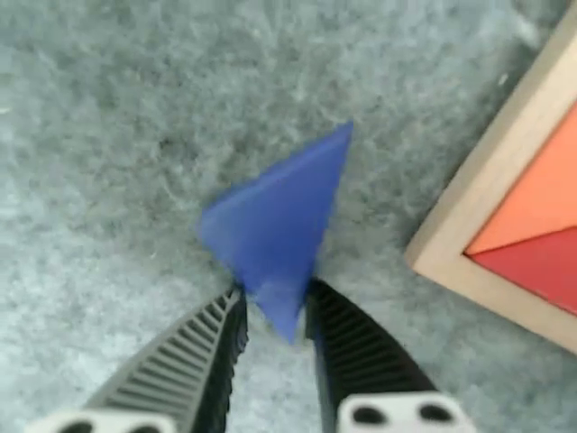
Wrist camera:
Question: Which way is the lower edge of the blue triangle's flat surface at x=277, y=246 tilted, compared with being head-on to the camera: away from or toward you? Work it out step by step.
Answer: Normal (right, down, forward): (0.07, 0.42, -0.90)
Result: Away.

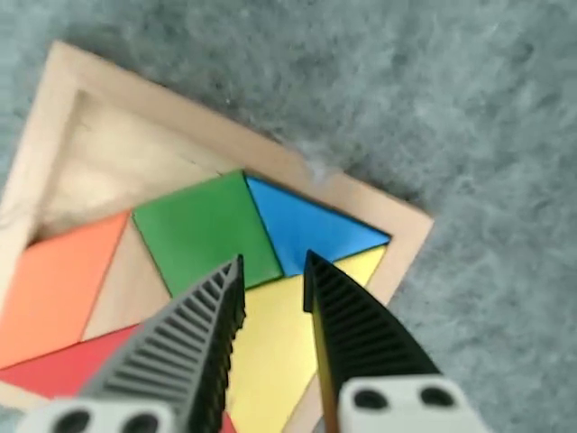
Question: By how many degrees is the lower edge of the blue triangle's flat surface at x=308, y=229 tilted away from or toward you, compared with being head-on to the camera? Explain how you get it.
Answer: Normal (right, down, forward): (0.07, 0.24, -0.97)
Result: 16° away.

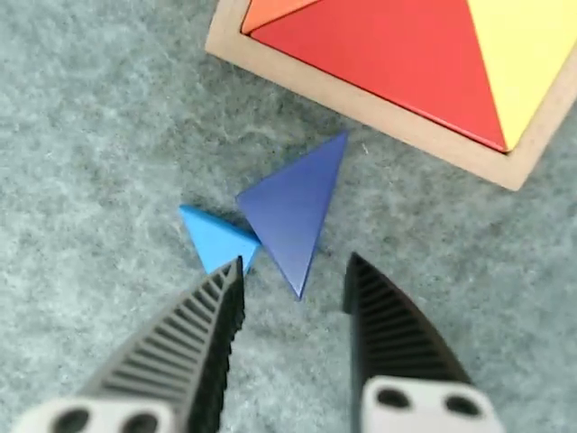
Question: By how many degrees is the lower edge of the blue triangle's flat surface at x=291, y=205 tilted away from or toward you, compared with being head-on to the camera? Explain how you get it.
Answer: Normal (right, down, forward): (-0.09, 0.24, -0.97)
Result: 12° away.

